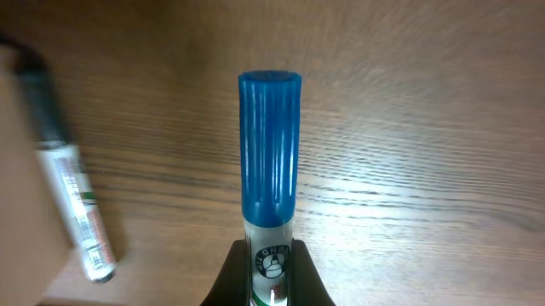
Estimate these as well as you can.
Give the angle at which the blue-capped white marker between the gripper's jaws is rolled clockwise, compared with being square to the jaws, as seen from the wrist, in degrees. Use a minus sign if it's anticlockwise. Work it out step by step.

Ends: upper (271, 70); lower (265, 305)
Axis, lower to upper (right, down, forward): [0.03, -0.94, -0.34]
Fingers: [0.00, -0.42, 0.91]
Result: 1

